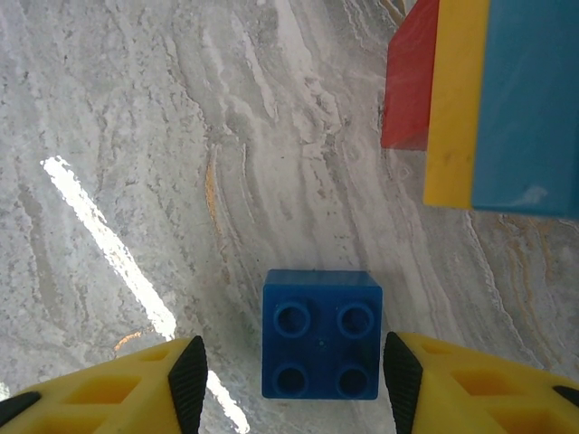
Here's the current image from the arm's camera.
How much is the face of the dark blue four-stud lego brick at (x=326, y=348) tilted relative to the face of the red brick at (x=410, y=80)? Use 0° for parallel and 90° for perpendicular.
89°

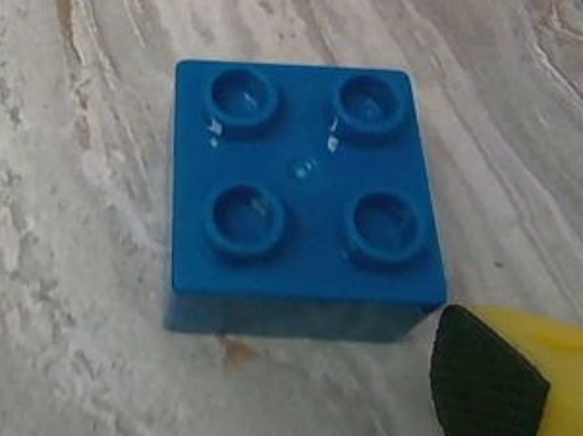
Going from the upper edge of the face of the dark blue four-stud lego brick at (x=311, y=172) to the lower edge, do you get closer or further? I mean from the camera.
closer

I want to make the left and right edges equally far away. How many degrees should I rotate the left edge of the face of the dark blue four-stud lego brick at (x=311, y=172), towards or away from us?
turn it away from us by 15°

